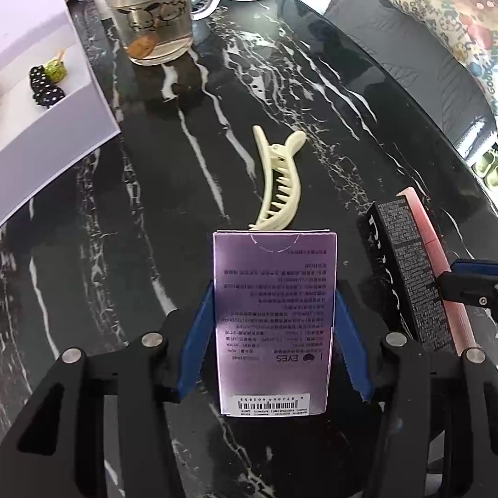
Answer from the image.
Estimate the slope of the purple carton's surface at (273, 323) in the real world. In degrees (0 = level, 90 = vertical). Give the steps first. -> Normal (right, down, forward): [-0.05, 0.08, -1.00]
Up: [-0.01, -0.28, -0.96]
Result: 20°.
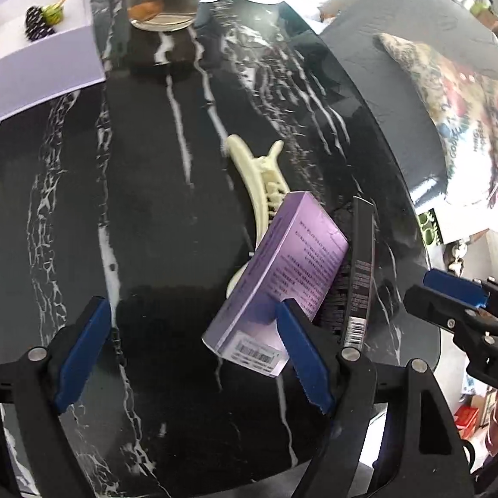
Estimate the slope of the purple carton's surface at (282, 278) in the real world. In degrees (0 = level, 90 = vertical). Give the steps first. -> Normal (right, down, forward): [0.54, 0.10, -0.84]
Up: [0.31, -0.21, -0.93]
Result: 23°.
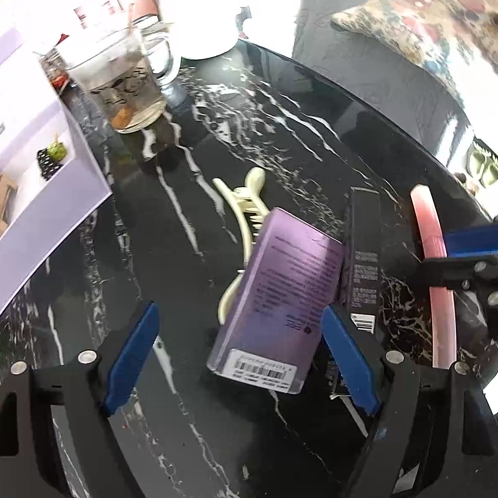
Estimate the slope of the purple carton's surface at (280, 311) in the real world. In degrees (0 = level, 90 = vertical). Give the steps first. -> Normal (right, down, forward): [0.29, -0.18, -0.94]
Up: [-0.17, -0.39, -0.90]
Result: 29°.
